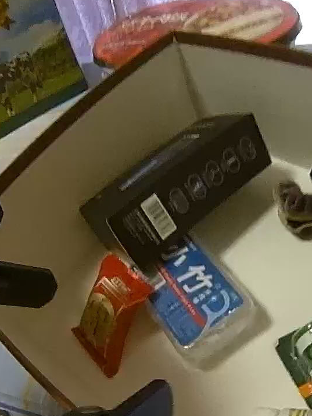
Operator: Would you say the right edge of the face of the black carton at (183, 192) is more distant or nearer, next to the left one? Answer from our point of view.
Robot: more distant
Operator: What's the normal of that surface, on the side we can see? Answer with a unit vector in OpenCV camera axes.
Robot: x=0.37, y=0.07, z=-0.93
